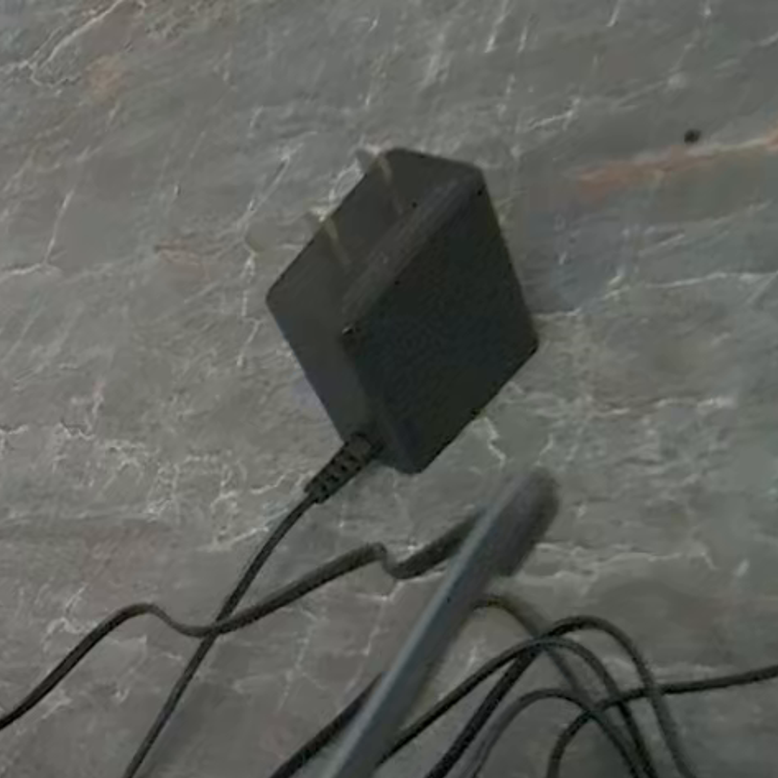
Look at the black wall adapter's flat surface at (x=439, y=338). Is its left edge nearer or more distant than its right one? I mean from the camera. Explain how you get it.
Normal (right, down, forward): x=0.68, y=0.34, z=-0.64
Result: Nearer
